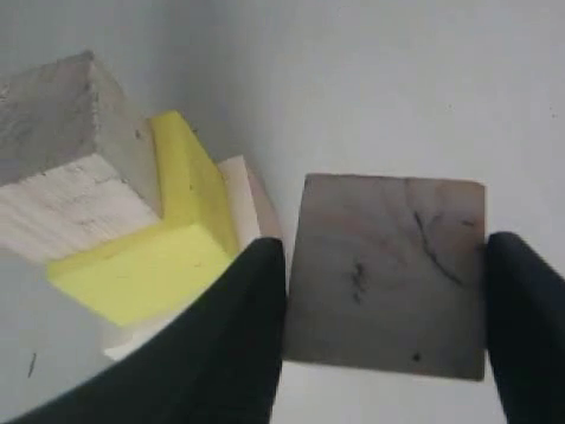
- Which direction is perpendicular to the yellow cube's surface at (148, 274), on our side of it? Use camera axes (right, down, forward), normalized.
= [0.23, 0.83, -0.51]
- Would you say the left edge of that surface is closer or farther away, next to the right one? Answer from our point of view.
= Closer
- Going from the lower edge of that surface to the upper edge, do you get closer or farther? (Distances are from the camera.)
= Closer
